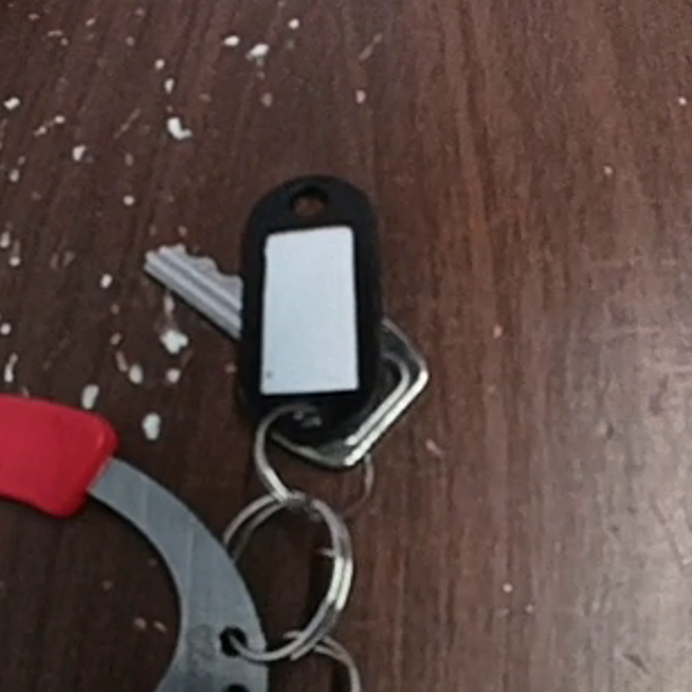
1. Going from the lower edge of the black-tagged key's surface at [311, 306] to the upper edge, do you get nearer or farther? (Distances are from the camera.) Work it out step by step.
Normal (right, down, forward): (-0.16, -0.46, -0.87)
Result: Farther.
